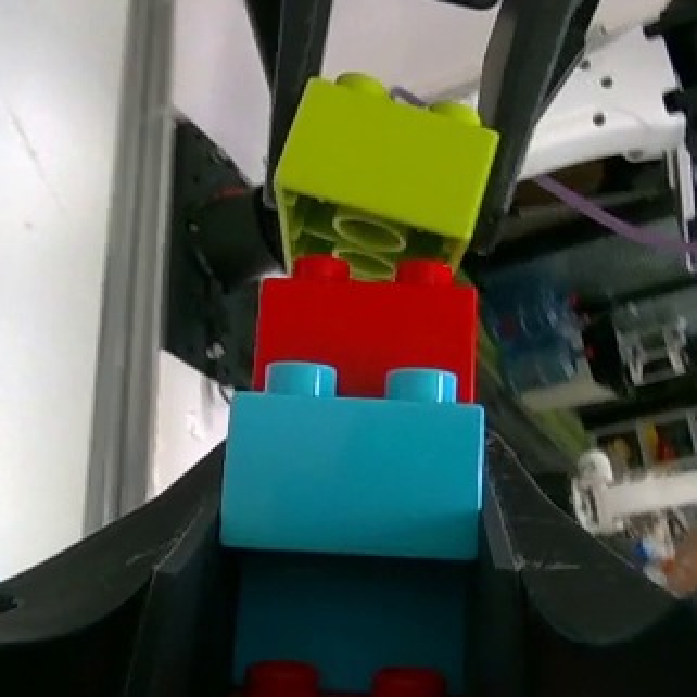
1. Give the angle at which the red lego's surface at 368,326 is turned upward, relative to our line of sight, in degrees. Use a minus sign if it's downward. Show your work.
Normal (right, down, forward): x=0.00, y=-0.23, z=-0.97
Result: 15
